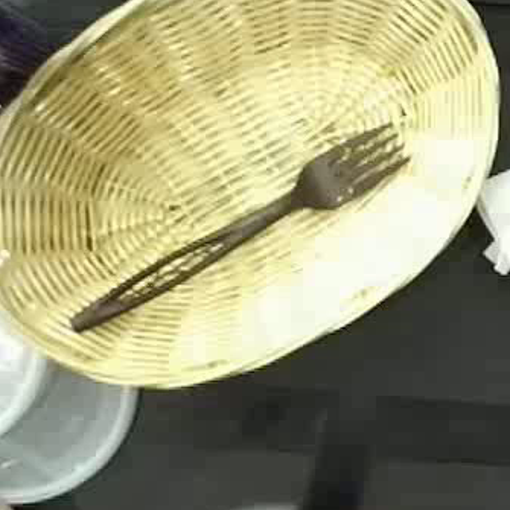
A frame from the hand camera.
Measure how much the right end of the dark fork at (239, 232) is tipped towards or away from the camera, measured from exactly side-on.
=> 5° away from the camera.
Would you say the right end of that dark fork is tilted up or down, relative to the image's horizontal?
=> Up.
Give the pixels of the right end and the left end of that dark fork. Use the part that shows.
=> (400, 142) and (71, 326)
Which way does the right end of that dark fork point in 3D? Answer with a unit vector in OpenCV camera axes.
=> x=0.86, y=-0.50, z=0.08
